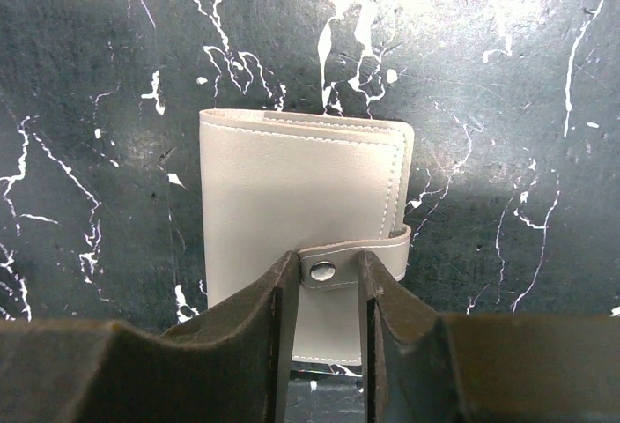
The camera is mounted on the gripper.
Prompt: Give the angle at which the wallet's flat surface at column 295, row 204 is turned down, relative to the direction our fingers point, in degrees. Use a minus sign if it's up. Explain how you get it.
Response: Normal (right, down, forward): [-0.14, 0.39, -0.91]
Fingers: [0.05, -0.76, 0.65]
Result: -27

